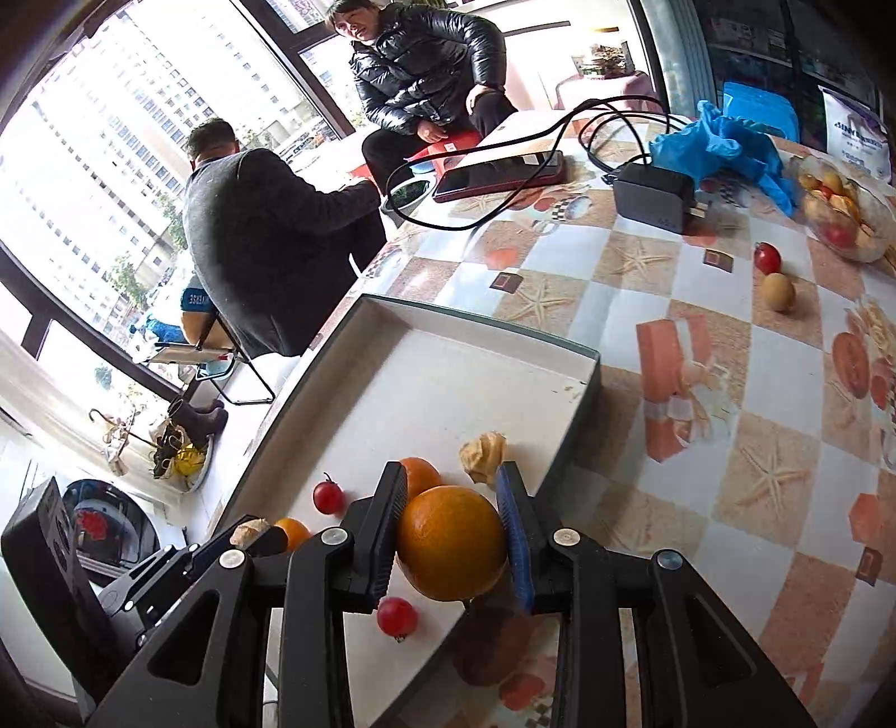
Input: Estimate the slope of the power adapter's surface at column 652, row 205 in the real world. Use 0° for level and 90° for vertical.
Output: 87 degrees.
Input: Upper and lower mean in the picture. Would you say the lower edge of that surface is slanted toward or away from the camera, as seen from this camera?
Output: Away.
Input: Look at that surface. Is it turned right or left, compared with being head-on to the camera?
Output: Left.
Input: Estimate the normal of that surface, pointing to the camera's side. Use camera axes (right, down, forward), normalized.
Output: [-0.67, 0.72, -0.19]
